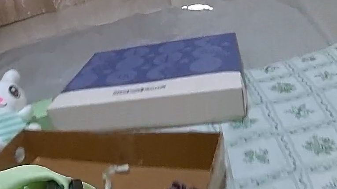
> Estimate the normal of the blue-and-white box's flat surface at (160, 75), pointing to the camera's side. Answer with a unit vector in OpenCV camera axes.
[-0.20, -0.87, -0.45]
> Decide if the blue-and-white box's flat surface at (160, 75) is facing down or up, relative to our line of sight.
up
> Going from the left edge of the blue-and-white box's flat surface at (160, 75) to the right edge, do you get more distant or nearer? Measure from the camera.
nearer
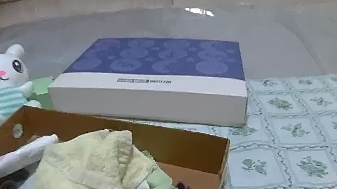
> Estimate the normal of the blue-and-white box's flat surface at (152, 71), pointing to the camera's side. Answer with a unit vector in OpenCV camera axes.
[-0.03, -0.87, -0.48]
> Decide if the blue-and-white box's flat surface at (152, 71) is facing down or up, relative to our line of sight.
up
